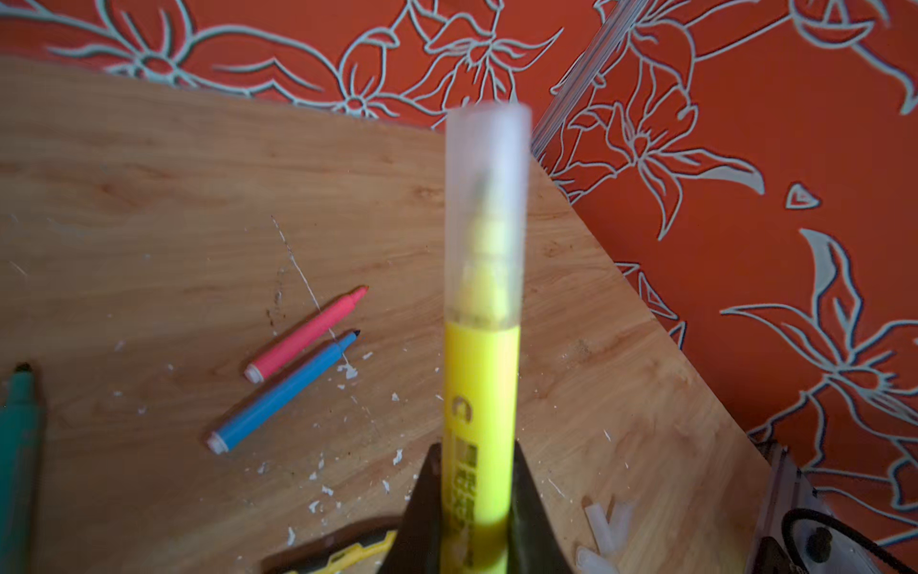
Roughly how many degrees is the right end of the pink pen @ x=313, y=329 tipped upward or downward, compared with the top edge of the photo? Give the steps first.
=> Ends: right x=367, y=286; left x=248, y=380
Result: 38 degrees up
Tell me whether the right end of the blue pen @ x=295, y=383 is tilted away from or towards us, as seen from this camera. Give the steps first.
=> Ends: right x=359, y=331; left x=212, y=450
Axis, left to right (right, down, forward): (0.51, -0.47, 0.72)
Result: away
